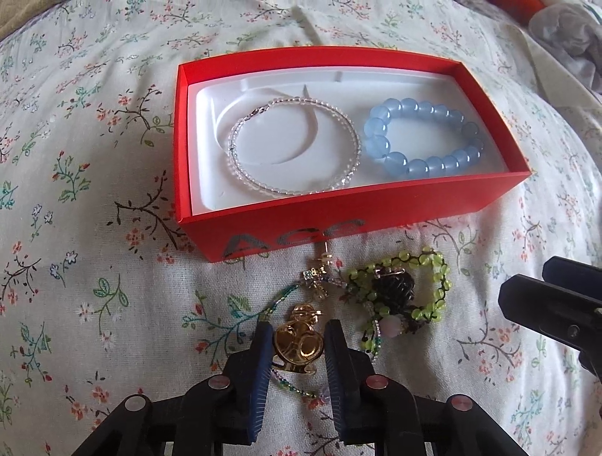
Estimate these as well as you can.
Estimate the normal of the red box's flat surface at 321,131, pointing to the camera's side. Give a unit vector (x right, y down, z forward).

[0.05, -0.28, -0.96]

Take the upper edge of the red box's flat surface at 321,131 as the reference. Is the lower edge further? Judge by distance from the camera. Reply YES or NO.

NO

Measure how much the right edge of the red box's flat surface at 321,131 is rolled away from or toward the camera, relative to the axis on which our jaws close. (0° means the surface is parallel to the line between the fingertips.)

away by 2 deg

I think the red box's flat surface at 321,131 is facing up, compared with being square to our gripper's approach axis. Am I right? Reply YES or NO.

YES

